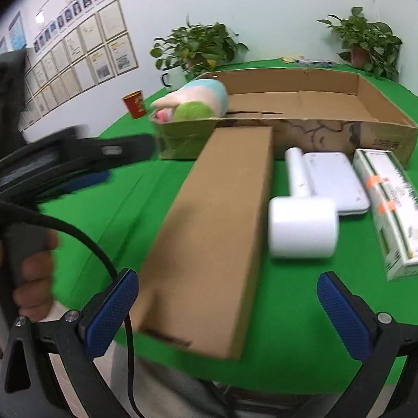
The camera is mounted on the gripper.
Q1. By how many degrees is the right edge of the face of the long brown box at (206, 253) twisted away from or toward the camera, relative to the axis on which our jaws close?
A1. 10 degrees toward the camera

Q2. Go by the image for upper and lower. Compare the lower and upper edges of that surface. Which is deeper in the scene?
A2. The upper edge

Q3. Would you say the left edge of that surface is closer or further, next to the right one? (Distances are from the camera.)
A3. Further

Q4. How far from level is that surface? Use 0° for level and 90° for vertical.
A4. 1 degree

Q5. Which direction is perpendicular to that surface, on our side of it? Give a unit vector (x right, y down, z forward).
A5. x=-0.22, y=-0.67, z=-0.70

